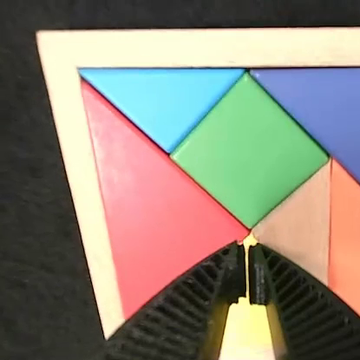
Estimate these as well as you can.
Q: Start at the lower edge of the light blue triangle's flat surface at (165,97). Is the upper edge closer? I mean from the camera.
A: Yep.
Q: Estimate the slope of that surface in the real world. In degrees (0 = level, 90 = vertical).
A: 2°.
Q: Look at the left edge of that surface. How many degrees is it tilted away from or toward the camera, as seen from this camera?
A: Away by 18°.
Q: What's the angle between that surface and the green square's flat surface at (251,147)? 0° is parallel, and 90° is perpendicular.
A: 0°.
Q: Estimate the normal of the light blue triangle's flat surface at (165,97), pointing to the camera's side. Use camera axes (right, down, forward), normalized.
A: (-0.27, 0.33, -0.90)
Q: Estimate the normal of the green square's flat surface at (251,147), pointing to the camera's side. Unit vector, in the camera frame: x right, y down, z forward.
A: (-0.27, 0.33, -0.90)
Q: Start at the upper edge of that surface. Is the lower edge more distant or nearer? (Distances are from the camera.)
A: More distant.
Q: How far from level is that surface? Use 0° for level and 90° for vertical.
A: 2°.
